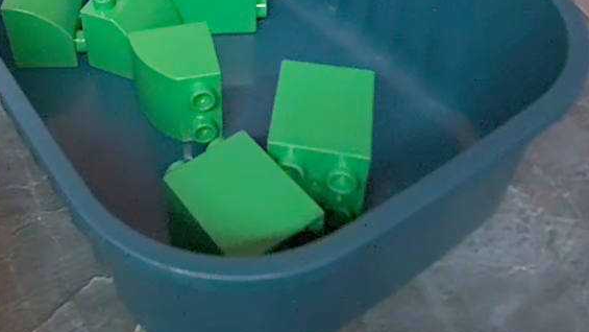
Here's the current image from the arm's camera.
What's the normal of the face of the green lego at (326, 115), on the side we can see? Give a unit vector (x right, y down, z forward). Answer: [0.08, -0.65, -0.75]
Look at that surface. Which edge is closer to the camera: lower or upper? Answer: lower
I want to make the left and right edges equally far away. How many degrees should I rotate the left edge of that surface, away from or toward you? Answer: turn it 8 degrees away from me
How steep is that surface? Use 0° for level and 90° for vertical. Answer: 1 degree
